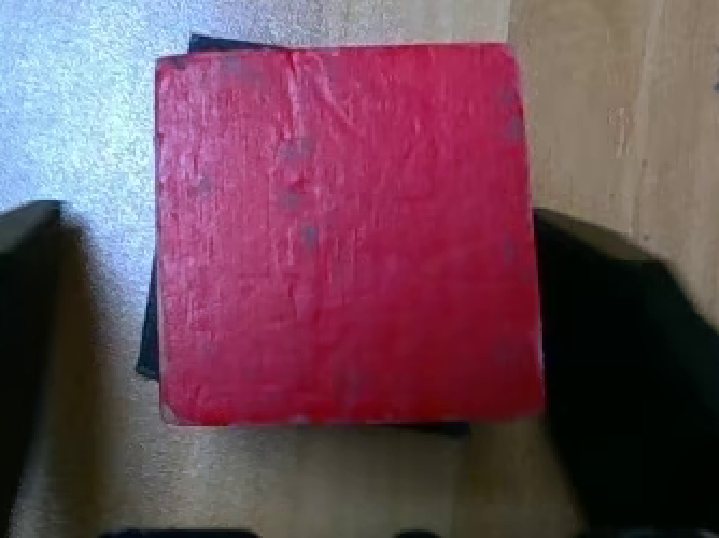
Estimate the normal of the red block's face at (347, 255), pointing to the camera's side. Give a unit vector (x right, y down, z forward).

[0.08, -0.07, -0.99]

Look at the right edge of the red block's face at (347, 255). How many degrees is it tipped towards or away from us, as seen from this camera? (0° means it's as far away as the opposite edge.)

4 degrees away from us.

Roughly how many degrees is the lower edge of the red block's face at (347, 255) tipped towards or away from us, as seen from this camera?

5 degrees towards us.

